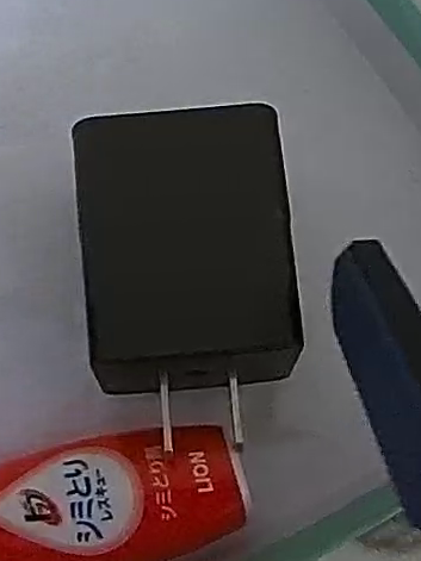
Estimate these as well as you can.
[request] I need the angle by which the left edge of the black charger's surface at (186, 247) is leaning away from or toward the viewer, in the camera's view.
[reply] 0 deg
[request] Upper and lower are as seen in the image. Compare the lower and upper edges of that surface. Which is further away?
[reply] Upper
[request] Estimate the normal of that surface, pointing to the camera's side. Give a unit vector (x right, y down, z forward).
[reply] [0.03, -0.30, -0.95]
